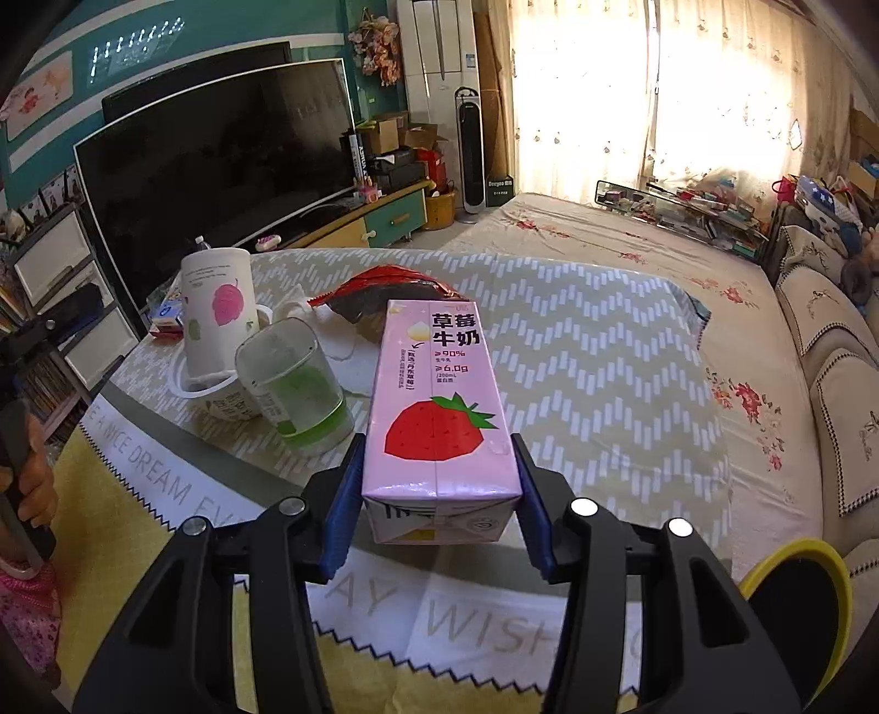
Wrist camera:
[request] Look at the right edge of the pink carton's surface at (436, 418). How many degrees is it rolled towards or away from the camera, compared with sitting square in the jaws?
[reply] 1° away
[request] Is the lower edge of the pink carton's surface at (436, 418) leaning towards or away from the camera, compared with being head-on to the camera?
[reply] towards
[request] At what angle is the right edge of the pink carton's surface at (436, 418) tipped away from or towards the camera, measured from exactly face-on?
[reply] 2° away
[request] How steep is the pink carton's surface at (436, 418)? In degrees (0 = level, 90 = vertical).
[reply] 11°
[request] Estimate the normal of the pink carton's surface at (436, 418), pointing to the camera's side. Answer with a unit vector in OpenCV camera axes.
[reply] (0.03, -0.78, -0.63)
